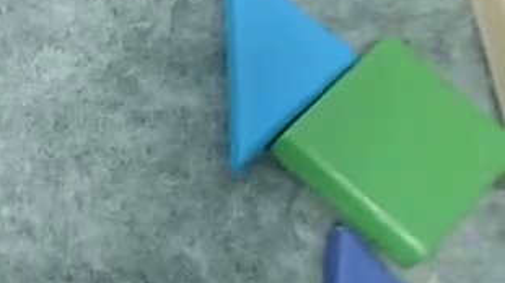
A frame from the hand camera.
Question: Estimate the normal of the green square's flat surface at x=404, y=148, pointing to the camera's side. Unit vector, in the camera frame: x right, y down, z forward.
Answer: [0.32, -0.42, -0.85]

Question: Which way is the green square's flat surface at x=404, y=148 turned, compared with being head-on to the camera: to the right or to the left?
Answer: right

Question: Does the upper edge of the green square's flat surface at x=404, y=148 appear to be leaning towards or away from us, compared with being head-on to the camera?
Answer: away

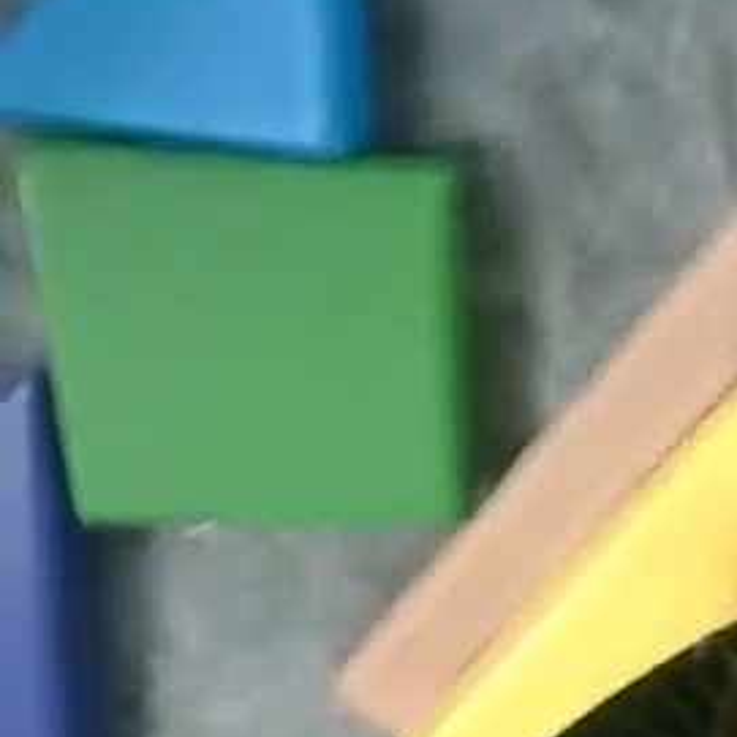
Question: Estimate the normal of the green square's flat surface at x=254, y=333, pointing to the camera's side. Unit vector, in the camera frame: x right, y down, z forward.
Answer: [-0.27, 0.36, -0.89]

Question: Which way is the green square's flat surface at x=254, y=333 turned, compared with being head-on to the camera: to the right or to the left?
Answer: left

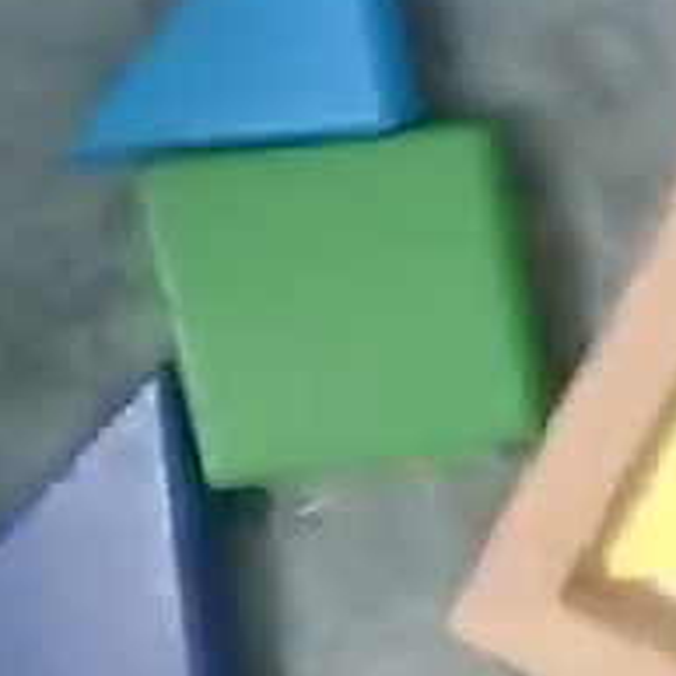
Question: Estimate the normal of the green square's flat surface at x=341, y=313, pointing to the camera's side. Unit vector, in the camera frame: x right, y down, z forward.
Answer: [-0.30, 0.24, -0.92]

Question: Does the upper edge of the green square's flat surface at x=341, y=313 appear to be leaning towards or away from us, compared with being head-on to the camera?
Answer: towards

